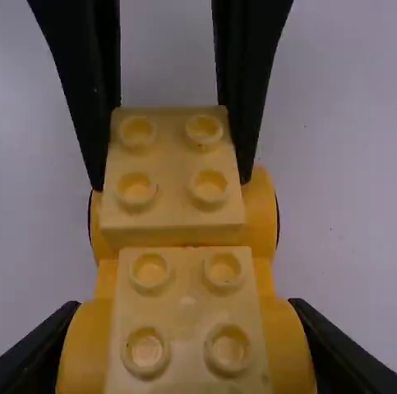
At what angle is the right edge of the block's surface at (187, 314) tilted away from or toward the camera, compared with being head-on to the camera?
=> away by 1°
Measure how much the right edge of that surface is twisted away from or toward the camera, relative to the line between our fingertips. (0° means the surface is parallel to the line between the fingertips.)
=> away by 2°
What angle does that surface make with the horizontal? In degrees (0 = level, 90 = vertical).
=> 3°
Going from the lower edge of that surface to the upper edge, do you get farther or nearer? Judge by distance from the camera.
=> farther
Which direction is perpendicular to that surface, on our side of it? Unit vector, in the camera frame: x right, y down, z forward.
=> [0.05, -0.56, -0.82]
